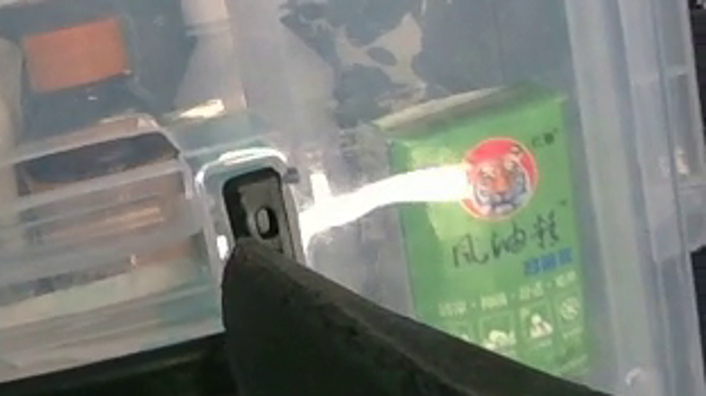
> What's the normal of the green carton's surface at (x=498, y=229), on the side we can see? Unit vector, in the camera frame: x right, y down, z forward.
x=0.45, y=0.20, z=-0.87
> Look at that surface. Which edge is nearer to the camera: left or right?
Left
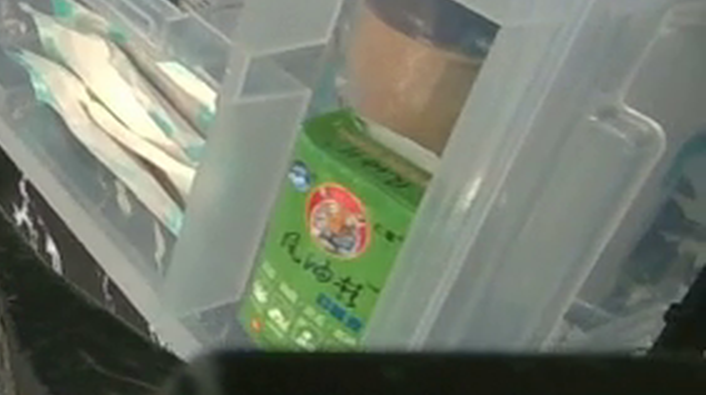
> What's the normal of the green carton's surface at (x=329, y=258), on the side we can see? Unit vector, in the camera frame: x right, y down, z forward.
x=-0.66, y=0.22, z=-0.72
